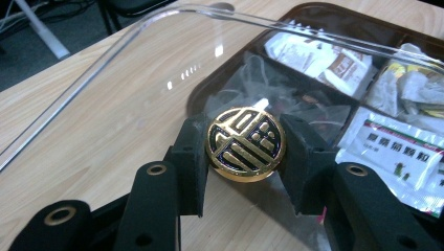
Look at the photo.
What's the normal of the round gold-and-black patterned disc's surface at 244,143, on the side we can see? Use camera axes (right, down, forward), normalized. [-0.06, -0.35, -0.94]
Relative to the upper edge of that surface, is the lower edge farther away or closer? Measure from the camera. Closer
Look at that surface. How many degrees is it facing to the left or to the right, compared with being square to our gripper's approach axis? Left by 4°
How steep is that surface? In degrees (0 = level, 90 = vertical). 14°
